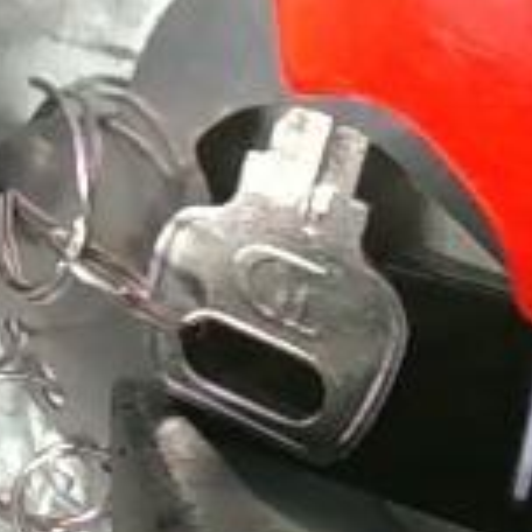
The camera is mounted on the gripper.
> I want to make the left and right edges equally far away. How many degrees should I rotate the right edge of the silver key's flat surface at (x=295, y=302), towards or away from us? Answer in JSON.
{"turn": "away", "degrees": 28}
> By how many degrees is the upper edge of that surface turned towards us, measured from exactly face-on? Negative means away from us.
19
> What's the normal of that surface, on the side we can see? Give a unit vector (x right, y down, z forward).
[-0.47, 0.27, -0.84]
